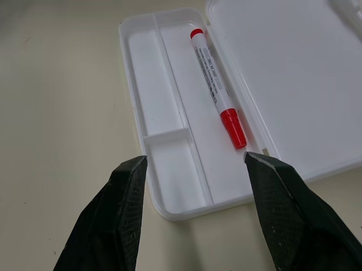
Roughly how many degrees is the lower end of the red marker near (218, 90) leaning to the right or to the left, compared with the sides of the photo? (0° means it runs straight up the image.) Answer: To the right by 22°.
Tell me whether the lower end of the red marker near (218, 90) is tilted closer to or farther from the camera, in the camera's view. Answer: Closer to the camera.
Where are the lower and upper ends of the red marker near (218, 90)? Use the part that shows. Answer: (241, 147) and (193, 30)
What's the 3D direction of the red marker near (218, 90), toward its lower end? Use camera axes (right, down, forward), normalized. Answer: (0.27, 0.89, -0.37)
